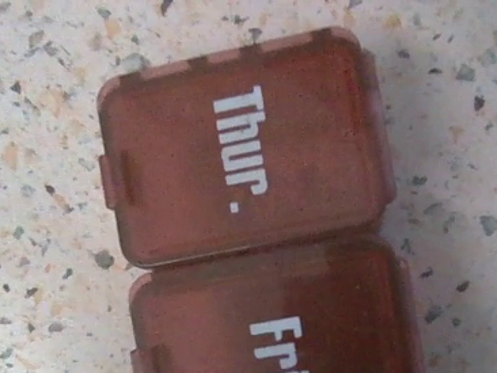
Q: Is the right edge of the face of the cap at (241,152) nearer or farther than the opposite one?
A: nearer
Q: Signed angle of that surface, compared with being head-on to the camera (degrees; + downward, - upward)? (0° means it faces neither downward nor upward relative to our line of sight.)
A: -15
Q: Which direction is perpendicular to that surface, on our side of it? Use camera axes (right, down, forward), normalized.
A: [-0.22, -0.20, -0.96]
